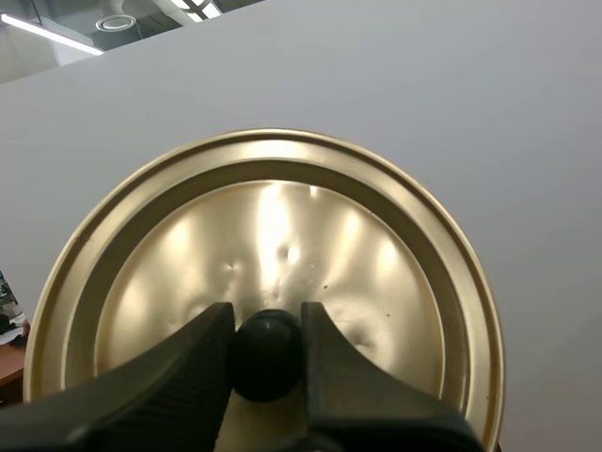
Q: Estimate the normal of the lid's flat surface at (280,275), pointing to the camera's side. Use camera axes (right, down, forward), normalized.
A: (-0.02, -0.19, -0.98)
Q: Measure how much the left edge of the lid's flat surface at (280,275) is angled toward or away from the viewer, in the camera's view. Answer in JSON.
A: {"direction": "away", "degrees": 4}
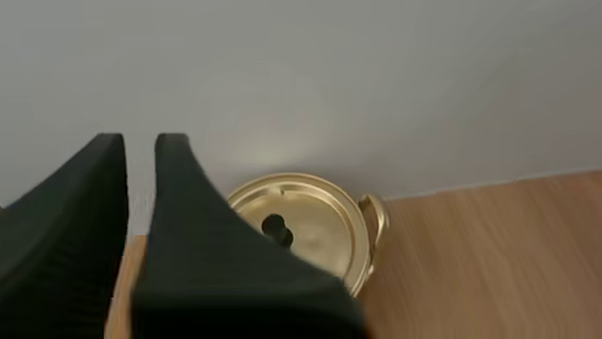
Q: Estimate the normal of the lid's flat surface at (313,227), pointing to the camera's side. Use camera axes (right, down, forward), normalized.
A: (-0.13, -0.66, -0.74)
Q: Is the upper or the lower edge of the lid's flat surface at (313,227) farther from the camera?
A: The upper edge
